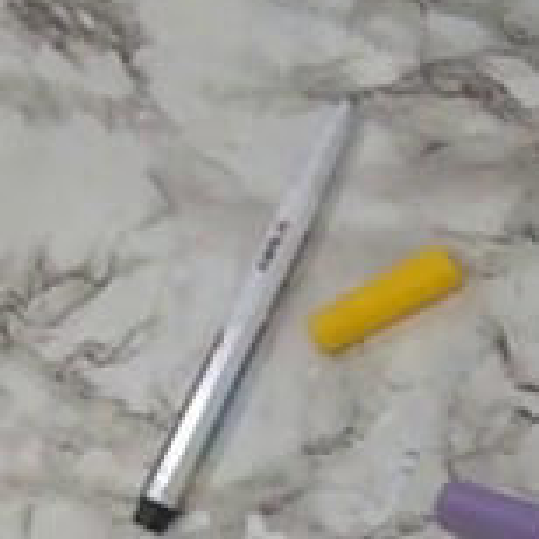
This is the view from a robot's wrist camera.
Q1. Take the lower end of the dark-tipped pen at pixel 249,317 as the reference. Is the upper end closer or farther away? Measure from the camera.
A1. farther away

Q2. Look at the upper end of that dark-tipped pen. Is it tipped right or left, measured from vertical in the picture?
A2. right

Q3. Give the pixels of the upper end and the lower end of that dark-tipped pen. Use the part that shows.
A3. 352,102 and 149,528

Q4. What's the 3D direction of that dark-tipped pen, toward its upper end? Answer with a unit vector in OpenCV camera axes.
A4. (0.42, -0.87, 0.25)

